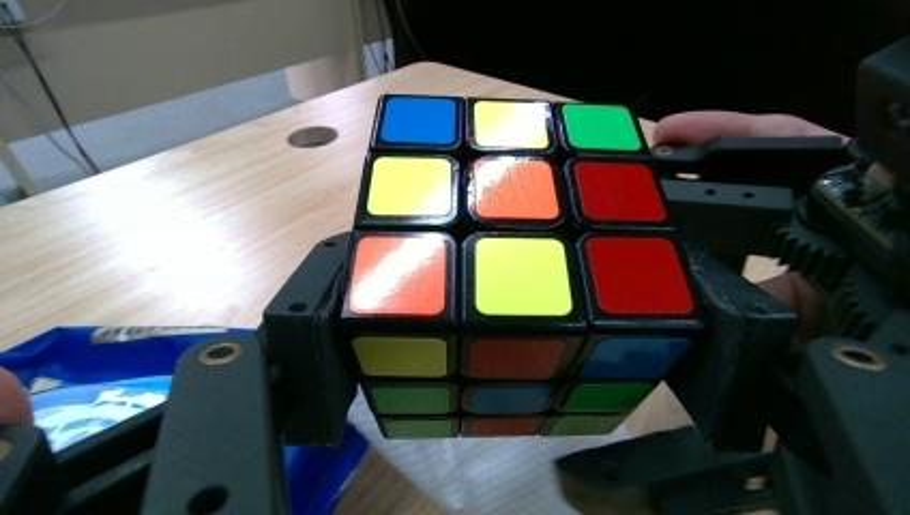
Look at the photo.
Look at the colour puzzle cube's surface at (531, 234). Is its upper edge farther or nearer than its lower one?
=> Farther.
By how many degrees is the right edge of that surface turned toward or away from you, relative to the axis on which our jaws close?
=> 2° away from me.
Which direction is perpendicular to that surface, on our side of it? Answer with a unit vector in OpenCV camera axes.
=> [0.04, -0.62, -0.78]
